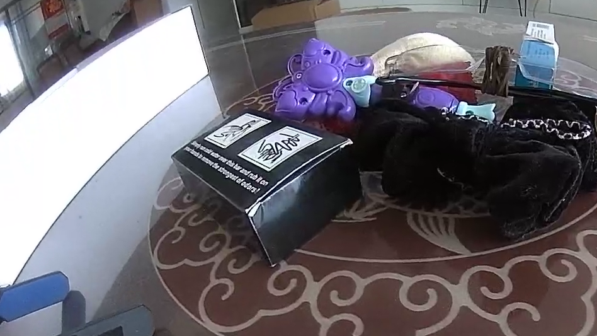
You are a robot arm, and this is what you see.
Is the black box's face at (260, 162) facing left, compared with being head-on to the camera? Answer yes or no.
Yes.
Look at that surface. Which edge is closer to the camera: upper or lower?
The lower edge.
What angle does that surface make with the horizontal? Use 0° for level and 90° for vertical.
2 degrees.
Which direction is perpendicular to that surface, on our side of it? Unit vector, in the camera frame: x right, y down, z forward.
(-0.31, -0.81, -0.49)
